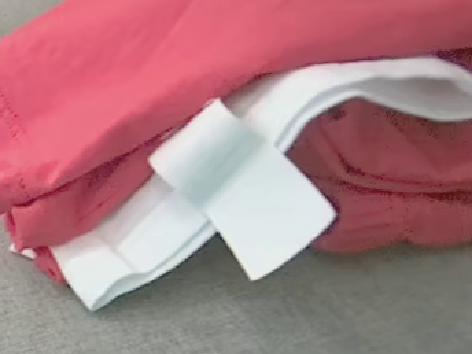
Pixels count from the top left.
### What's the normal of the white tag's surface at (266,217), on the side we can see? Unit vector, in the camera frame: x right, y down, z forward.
[-0.58, -0.35, -0.74]

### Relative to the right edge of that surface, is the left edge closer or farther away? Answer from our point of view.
Farther away.

